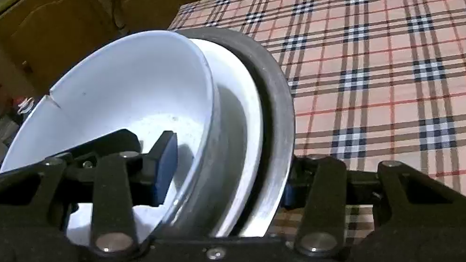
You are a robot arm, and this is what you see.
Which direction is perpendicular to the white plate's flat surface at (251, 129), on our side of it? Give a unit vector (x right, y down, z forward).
(-0.57, -0.42, -0.71)
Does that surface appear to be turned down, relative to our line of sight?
No.
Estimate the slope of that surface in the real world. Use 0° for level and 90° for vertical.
16 degrees.
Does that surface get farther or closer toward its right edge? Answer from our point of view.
Closer.
